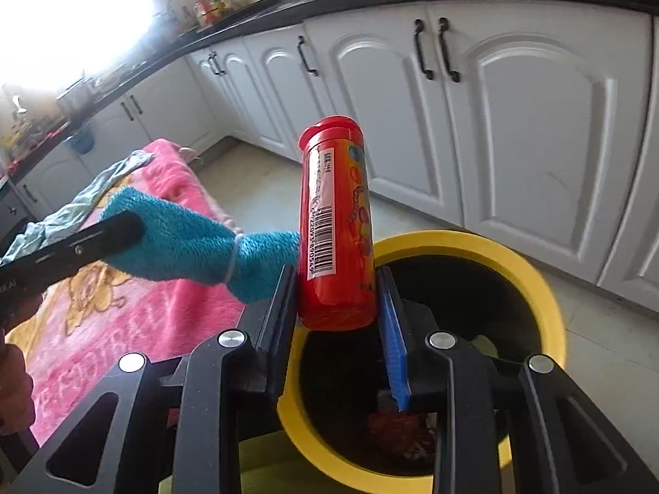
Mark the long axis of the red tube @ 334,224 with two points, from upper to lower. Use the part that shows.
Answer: 329,116 and 340,331
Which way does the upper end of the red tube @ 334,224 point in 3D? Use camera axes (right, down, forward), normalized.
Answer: x=-0.03, y=-0.90, z=0.44
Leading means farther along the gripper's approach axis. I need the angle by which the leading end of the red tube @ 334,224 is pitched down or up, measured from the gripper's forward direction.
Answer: 40 degrees up
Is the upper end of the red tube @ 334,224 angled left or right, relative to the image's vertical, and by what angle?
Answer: 3 degrees left
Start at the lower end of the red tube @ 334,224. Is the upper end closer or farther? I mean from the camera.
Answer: farther
